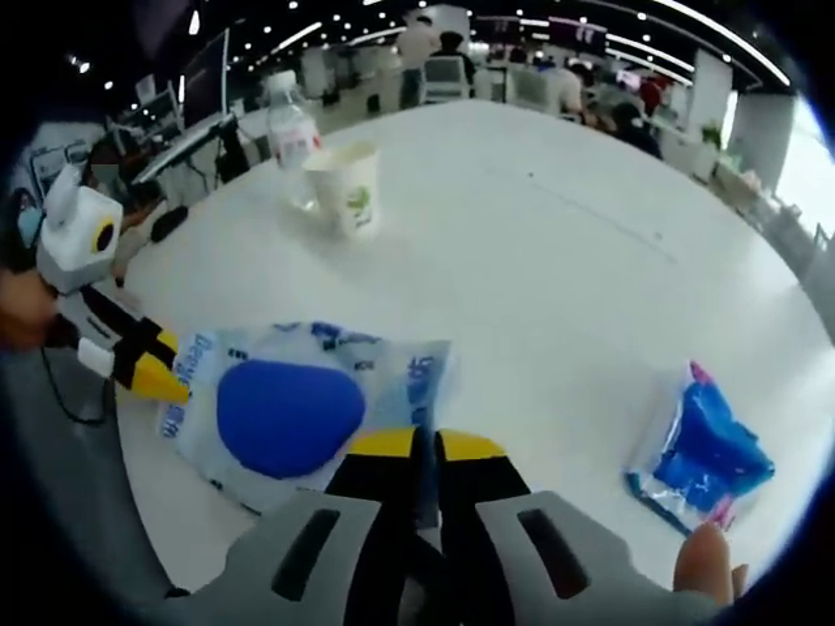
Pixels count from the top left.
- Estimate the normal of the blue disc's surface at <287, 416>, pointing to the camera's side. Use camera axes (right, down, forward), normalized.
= (-0.09, -0.66, -0.75)
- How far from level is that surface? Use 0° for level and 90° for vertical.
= 4°
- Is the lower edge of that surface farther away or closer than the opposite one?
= closer
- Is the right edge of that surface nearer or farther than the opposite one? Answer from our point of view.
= nearer
